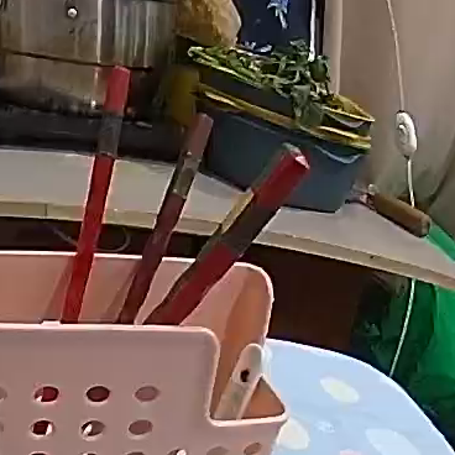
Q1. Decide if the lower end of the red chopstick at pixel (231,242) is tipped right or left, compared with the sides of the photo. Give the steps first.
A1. Ends: lower (155,331); upper (303,152)
Result: left

